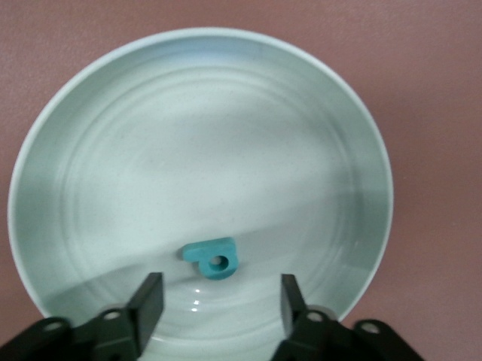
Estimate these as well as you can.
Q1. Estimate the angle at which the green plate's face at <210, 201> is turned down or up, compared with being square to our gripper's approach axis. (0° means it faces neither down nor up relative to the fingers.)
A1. 9 degrees down

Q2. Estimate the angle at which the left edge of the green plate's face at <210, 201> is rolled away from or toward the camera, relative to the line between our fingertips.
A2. 8 degrees toward the camera

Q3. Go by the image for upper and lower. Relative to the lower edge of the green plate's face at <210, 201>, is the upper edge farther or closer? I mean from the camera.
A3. closer

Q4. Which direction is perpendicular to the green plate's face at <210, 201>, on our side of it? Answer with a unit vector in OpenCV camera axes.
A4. (0.15, 0.26, -0.95)

